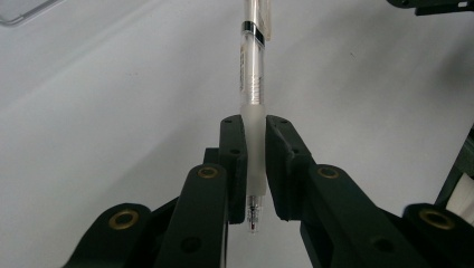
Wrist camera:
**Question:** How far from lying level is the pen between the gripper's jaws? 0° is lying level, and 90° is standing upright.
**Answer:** 15°

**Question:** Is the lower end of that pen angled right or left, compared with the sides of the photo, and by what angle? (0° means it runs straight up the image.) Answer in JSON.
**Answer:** {"direction": "right", "degrees": 2}

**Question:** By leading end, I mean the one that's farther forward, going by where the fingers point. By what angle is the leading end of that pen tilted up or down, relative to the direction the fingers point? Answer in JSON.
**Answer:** {"direction": "up", "degrees": 73}

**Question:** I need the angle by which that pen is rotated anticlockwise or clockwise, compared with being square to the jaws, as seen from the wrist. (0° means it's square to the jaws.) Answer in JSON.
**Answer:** {"direction": "anticlockwise", "degrees": 2}

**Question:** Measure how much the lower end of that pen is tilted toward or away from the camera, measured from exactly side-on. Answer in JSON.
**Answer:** {"direction": "toward", "degrees": 4}

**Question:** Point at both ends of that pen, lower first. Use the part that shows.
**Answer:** (257,232) and (251,0)

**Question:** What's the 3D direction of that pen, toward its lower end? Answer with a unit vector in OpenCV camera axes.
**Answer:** x=0.03, y=1.00, z=0.01

